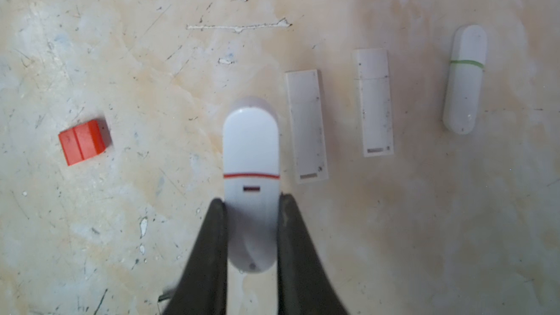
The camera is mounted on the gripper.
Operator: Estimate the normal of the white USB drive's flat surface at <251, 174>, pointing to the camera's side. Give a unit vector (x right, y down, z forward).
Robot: [0.10, 0.51, -0.85]
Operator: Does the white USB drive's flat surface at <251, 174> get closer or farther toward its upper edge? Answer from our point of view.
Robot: closer
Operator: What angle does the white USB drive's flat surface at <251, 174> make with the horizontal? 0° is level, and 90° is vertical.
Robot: 15 deg
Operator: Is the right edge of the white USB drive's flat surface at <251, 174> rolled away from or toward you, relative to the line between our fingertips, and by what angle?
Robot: 1 deg away from me
